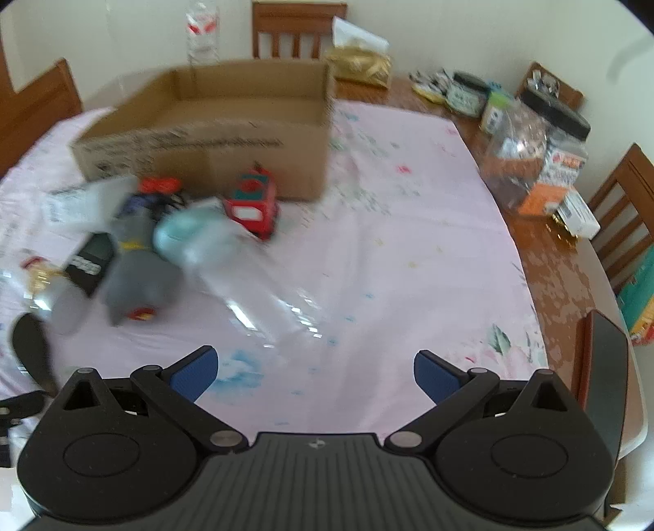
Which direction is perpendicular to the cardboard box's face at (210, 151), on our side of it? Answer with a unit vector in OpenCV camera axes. (-0.01, 0.78, -0.63)
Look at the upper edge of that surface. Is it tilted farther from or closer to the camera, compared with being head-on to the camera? Closer to the camera
